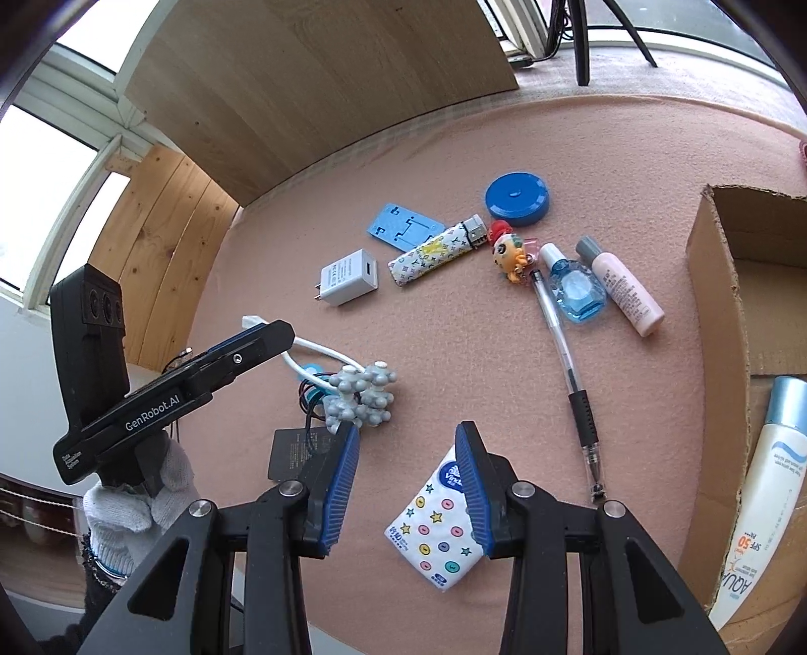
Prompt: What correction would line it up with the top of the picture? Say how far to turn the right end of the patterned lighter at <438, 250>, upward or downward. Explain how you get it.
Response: Ends: right <485, 225>; left <391, 276>
Result: Turn it down by 29°

